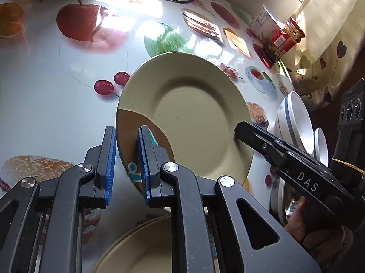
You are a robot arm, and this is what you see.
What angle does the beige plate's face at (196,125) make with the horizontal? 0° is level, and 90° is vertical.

7 deg

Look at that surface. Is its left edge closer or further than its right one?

closer

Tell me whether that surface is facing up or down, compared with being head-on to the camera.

up

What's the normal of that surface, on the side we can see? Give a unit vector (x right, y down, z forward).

x=0.54, y=-0.15, z=-0.83

